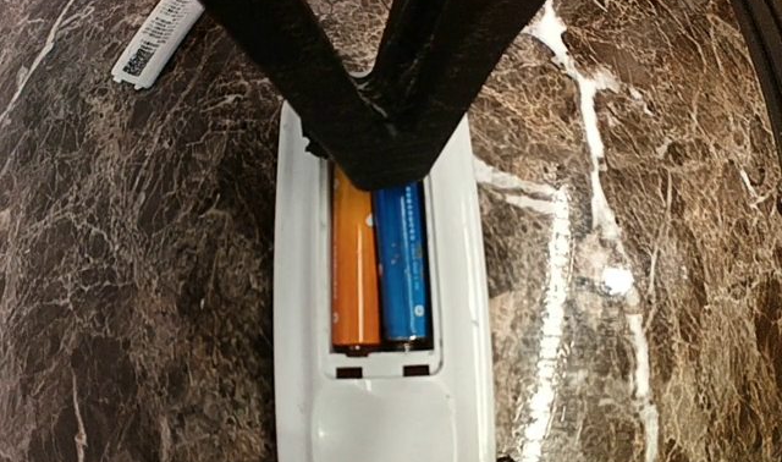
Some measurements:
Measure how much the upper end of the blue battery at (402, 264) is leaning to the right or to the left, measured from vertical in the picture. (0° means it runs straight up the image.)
Left by 4 degrees
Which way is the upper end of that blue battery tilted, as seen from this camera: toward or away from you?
Away
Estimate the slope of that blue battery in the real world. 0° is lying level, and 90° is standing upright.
2 degrees
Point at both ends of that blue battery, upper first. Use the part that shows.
(396, 186) and (408, 341)
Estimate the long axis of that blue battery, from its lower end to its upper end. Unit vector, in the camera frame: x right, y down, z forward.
(-0.07, -0.96, 0.26)
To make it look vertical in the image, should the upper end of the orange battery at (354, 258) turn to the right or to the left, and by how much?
Turn it right by 3 degrees
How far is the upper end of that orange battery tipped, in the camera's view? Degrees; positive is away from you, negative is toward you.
15
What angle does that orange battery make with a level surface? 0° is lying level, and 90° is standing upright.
0 degrees
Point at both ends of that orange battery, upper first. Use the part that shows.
(349, 166) and (359, 351)
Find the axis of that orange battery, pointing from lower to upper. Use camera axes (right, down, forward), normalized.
(-0.07, -0.95, 0.30)
